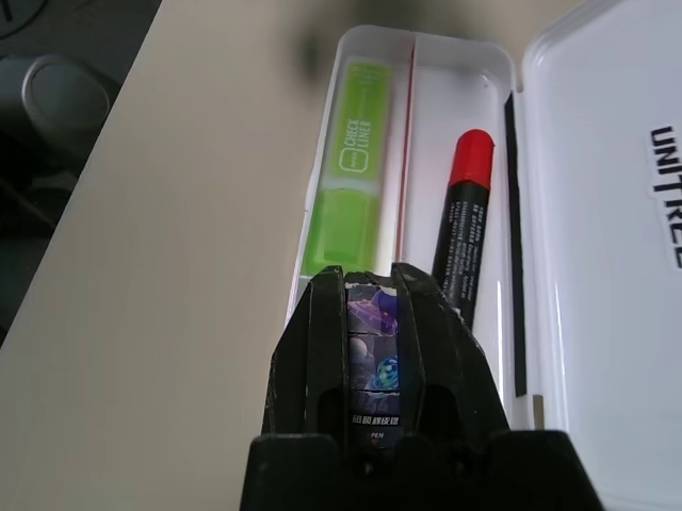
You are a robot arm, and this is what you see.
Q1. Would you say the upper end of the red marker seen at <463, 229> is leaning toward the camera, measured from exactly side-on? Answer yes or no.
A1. no

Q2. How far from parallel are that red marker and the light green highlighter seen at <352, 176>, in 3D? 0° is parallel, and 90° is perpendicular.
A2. 4°

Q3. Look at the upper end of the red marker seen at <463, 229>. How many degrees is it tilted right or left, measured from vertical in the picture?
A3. 7° right

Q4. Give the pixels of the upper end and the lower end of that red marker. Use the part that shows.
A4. <476, 130> and <450, 324>

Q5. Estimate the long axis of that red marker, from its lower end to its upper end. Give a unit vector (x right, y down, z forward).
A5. x=0.23, y=-0.89, z=0.39

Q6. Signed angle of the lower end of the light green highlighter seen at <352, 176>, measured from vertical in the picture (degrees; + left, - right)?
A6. 10

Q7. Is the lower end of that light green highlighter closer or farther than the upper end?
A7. closer

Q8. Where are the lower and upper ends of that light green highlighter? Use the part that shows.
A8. <333, 279> and <372, 63>

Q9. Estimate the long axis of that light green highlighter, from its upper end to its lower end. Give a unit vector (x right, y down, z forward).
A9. x=-0.16, y=0.91, z=-0.38

